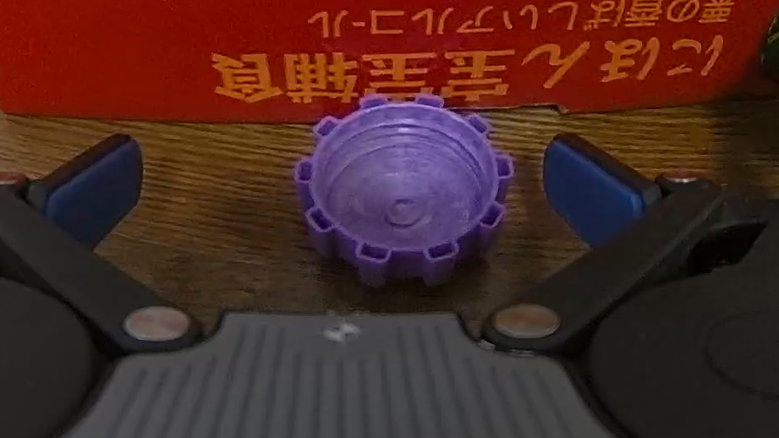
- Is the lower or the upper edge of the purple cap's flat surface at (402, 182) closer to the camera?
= The lower edge
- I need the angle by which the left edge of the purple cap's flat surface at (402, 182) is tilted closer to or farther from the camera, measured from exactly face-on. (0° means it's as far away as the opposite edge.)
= 0 deg
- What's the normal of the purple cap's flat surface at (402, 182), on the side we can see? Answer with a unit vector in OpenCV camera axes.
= [-0.01, -0.50, -0.87]
